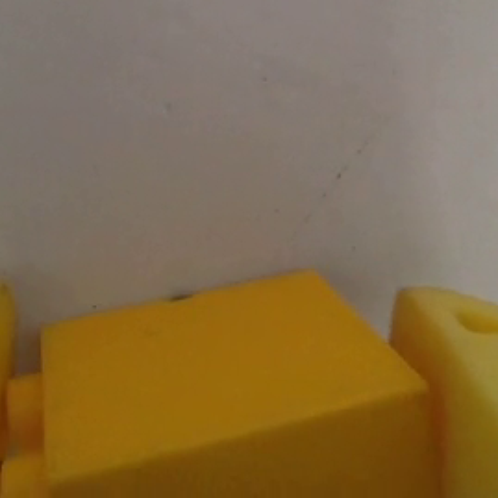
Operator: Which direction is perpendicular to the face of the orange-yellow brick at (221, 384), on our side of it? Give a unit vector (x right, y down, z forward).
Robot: [-0.07, -0.93, -0.36]
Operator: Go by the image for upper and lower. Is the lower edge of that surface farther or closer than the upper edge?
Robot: closer
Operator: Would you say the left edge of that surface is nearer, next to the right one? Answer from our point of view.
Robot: nope
